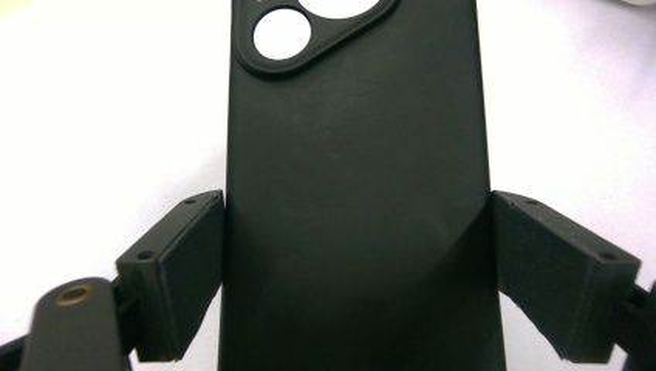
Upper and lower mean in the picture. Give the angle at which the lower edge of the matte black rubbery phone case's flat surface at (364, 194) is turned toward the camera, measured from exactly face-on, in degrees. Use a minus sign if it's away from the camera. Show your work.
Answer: Normal (right, down, forward): (-0.01, -0.09, -1.00)
Result: 4
